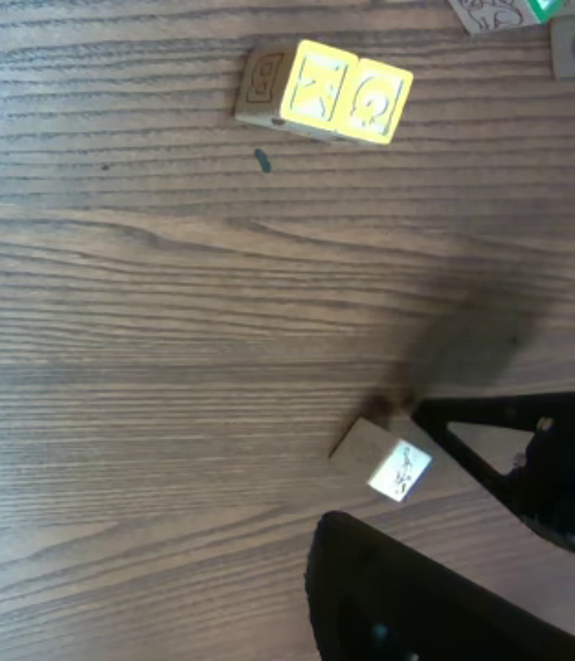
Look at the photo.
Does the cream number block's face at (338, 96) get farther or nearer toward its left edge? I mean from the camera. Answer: Nearer
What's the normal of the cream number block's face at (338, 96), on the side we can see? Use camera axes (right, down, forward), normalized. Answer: [0.64, 0.32, -0.70]
